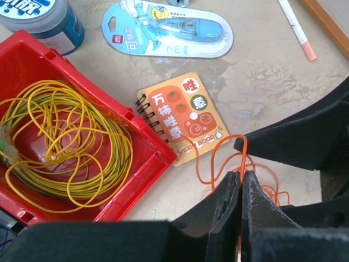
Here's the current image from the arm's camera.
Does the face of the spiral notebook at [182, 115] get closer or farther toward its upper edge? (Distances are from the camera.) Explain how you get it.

Normal (right, down, forward): [0.01, -0.22, -0.98]
Result: farther

